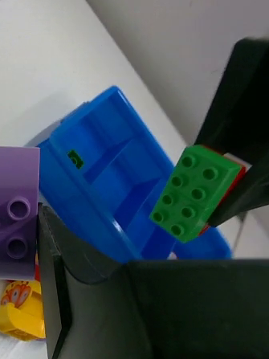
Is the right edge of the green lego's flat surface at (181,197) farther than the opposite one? no
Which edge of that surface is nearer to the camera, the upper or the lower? the upper edge
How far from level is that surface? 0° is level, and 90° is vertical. 80 degrees
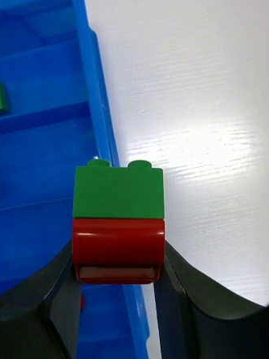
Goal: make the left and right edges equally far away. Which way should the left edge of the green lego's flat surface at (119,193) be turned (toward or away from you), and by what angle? turn it away from me by 2 degrees
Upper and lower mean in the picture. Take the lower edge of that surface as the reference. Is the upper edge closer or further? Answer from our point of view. further
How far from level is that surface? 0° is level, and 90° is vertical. 22 degrees
